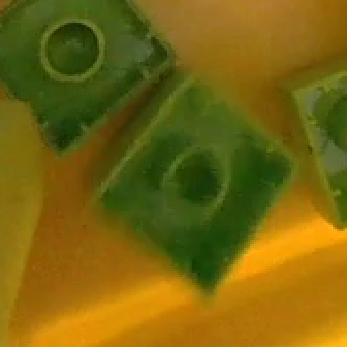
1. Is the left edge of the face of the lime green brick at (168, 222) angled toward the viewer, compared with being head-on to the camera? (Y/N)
Y
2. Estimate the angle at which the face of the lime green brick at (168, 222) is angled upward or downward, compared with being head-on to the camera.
Down by 4°.
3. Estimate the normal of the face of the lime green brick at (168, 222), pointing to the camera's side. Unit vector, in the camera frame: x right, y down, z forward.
[0.22, 0.01, -0.97]
